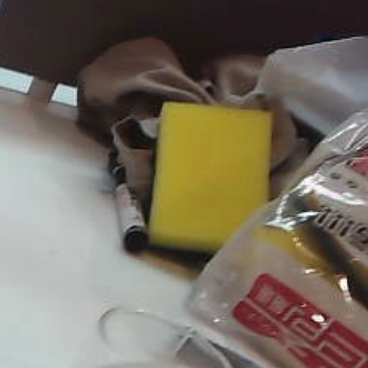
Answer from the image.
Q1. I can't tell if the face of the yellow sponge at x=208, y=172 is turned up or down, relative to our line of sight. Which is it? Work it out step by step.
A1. Normal (right, down, forward): [0.14, -0.38, -0.91]
Result: Up.

